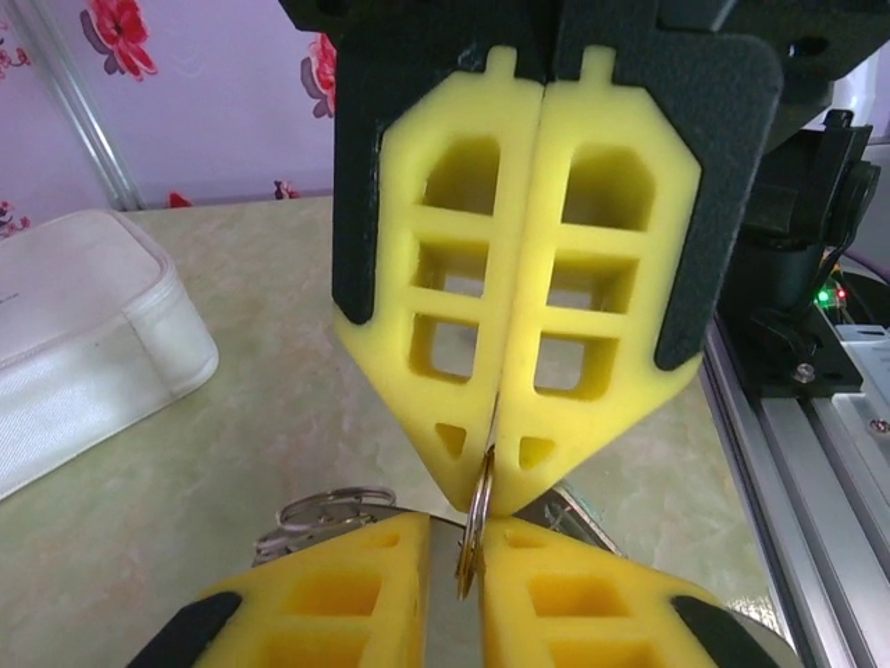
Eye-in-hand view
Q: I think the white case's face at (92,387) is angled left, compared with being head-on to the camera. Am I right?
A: no
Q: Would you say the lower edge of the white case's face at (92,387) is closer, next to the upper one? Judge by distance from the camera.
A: no
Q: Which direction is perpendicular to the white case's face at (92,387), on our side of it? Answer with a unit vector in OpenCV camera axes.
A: (0.67, 0.39, -0.64)
